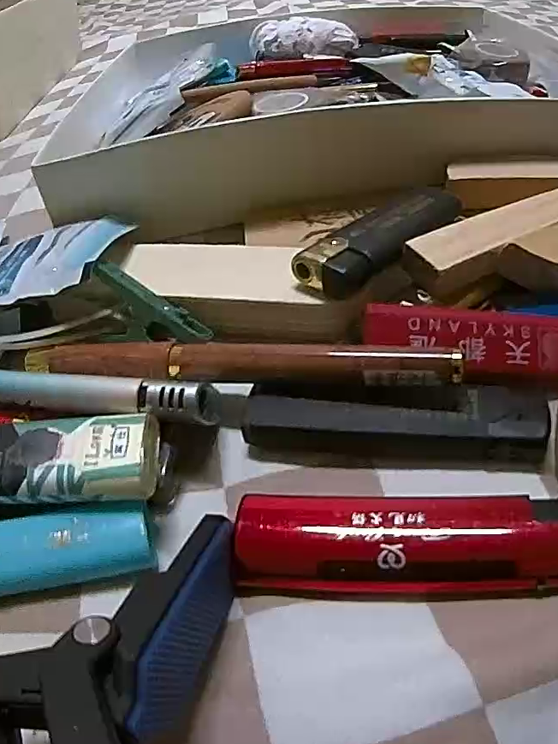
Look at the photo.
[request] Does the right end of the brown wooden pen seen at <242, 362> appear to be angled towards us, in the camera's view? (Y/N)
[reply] Y
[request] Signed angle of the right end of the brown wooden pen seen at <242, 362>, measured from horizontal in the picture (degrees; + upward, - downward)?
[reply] -1
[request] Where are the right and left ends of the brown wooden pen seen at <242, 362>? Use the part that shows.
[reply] <463, 368> and <24, 357>
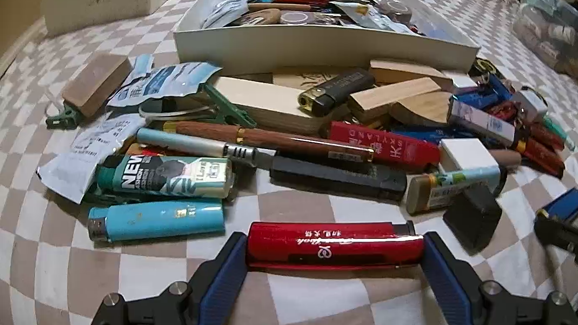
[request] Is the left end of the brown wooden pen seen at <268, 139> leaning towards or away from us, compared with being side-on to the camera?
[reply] away
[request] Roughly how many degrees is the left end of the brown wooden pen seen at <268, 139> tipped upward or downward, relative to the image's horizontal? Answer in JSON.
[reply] {"direction": "up", "degrees": 9}
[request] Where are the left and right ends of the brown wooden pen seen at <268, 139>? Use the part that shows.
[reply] <163, 123> and <373, 157>
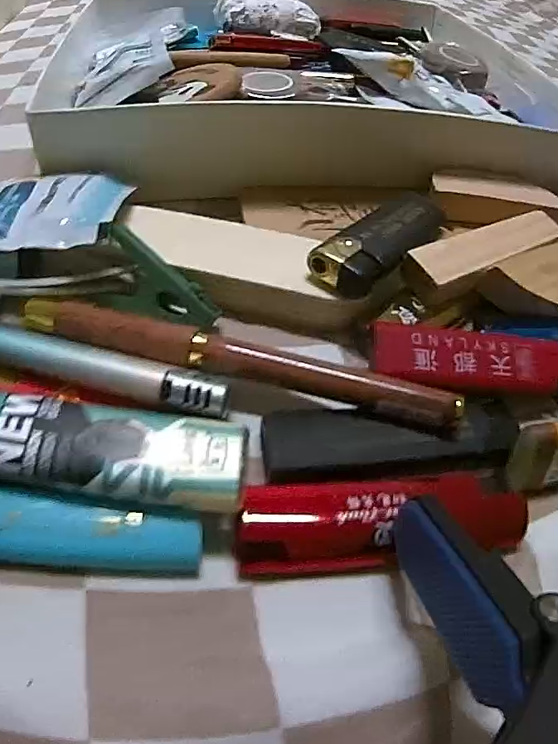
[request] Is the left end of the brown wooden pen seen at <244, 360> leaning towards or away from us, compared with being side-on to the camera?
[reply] away
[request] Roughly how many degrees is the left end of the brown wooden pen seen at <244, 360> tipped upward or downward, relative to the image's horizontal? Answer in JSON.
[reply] {"direction": "up", "degrees": 14}
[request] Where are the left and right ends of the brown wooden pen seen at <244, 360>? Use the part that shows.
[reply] <24, 307> and <462, 414>
